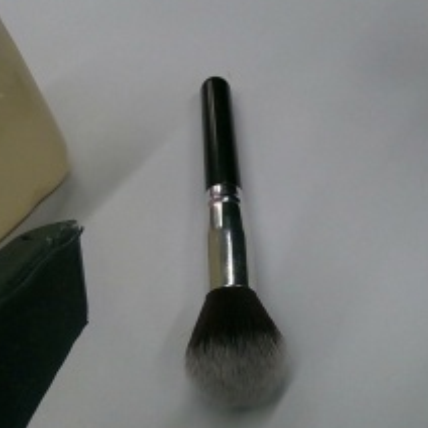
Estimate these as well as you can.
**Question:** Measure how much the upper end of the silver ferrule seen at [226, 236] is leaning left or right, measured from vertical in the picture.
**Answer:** left by 4 degrees

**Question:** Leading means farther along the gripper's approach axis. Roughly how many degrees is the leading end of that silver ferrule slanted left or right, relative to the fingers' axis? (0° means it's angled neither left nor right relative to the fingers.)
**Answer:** left by 4 degrees

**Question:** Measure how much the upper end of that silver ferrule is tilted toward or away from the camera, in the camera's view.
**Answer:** away from the camera by 35 degrees

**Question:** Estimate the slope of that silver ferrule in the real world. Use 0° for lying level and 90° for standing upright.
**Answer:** 3 degrees

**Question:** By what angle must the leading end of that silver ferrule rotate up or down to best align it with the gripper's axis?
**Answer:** turn it down by 34 degrees

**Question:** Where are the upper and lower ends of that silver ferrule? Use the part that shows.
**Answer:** [223, 184] and [230, 288]

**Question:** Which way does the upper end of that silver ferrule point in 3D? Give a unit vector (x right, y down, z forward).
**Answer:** x=-0.03, y=-0.79, z=0.61

